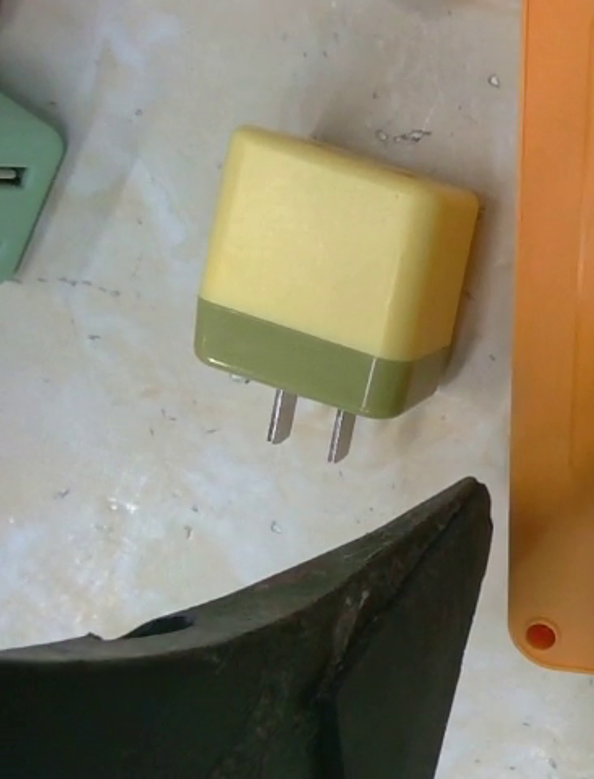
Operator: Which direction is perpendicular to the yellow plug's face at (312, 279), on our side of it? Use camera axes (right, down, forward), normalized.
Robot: x=-0.52, y=0.22, z=-0.83
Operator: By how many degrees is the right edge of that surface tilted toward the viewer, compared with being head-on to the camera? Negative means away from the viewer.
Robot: 30
